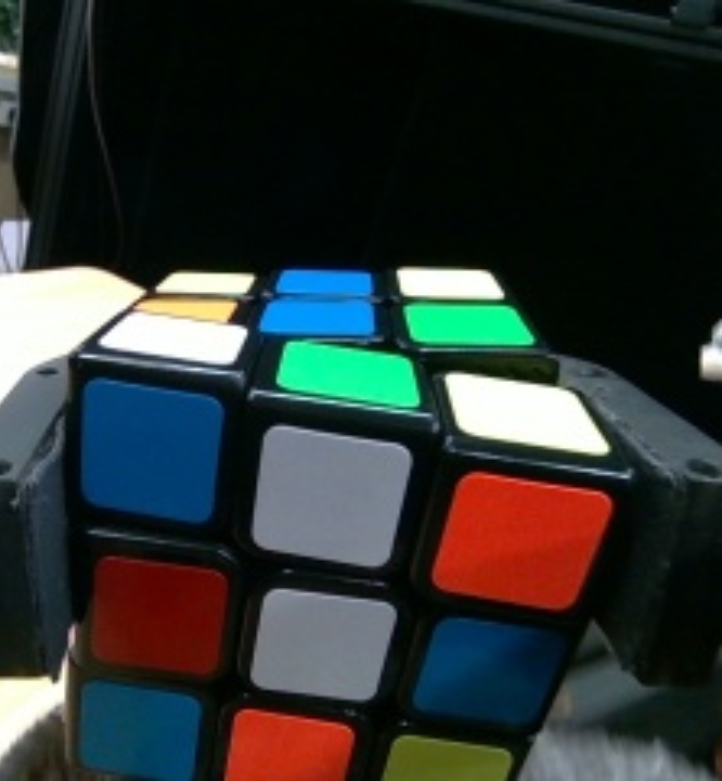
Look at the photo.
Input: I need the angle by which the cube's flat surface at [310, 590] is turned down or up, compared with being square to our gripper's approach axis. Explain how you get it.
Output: Normal (right, down, forward): [0.04, 0.29, -0.96]
Fingers: [-0.16, -0.30, 0.94]
Result: Up by 1 degree.
